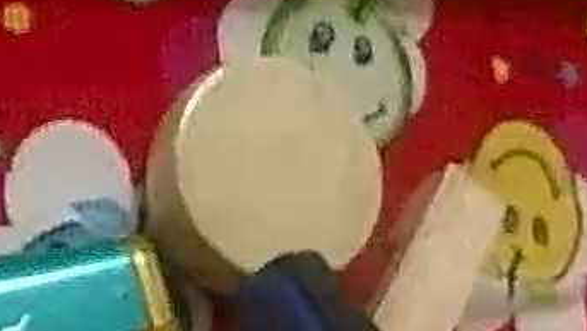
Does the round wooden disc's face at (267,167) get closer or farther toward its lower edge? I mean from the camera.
closer
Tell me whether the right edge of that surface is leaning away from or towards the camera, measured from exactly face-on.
away
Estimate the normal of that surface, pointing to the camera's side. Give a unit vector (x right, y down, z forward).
[0.45, -0.28, -0.85]
